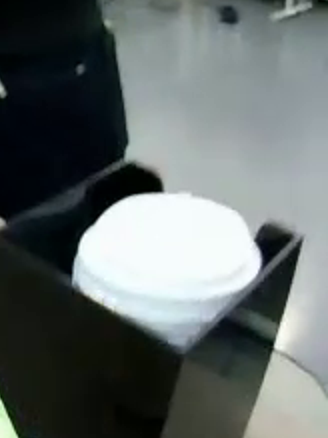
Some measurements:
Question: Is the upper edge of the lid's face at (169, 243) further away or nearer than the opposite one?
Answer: Further away

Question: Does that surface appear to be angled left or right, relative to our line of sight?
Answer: Right

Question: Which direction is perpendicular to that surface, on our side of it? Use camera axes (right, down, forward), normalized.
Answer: (0.08, -0.88, -0.47)

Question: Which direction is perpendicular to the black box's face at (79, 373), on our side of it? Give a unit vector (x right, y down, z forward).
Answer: (-0.55, 0.36, -0.75)

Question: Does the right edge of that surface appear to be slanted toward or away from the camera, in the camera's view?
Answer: Toward

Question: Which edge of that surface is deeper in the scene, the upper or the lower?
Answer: Lower

